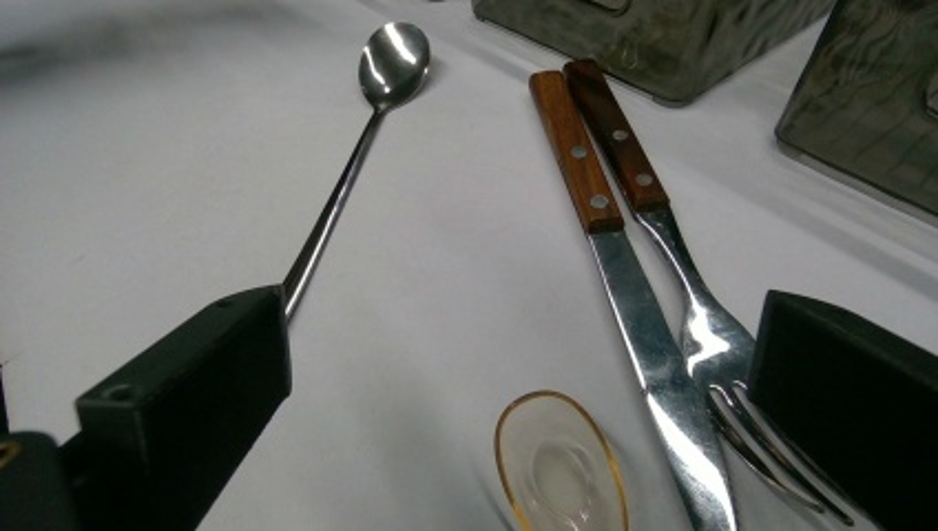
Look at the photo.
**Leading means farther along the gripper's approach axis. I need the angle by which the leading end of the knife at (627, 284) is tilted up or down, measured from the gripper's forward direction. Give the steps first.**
Ends: upper (542, 71); lower (724, 530)
Axis, lower to upper (right, down, forward): x=-0.14, y=-0.80, z=0.58
Fingers: x=-0.01, y=-0.31, z=0.95
Result: 36 degrees up

